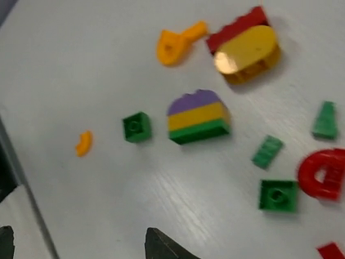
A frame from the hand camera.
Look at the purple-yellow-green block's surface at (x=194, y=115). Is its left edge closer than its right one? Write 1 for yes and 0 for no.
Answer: 0
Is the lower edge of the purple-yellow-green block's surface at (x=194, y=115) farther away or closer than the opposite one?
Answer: Closer.
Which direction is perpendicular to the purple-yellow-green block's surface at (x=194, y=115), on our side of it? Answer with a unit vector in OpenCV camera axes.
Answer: (-0.41, -0.27, -0.87)
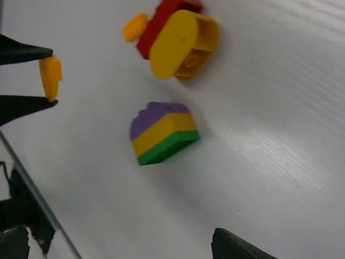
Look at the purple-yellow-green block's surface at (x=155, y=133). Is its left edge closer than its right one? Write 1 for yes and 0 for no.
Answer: 0
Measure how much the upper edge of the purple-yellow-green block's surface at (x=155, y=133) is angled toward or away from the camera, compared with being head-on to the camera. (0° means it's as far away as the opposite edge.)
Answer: Toward by 3°.
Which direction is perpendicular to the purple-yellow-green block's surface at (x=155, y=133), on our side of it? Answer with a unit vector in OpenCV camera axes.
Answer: (-0.68, 0.03, -0.73)
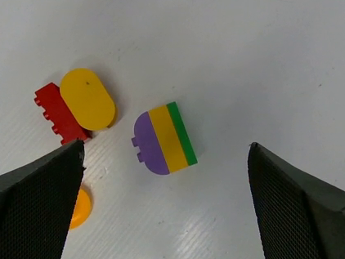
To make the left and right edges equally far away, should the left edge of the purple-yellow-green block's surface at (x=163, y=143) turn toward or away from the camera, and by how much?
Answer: Turn it away from the camera by 3°.
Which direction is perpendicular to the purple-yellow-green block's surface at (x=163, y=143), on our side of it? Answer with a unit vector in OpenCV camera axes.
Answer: (0.08, -0.04, -1.00)
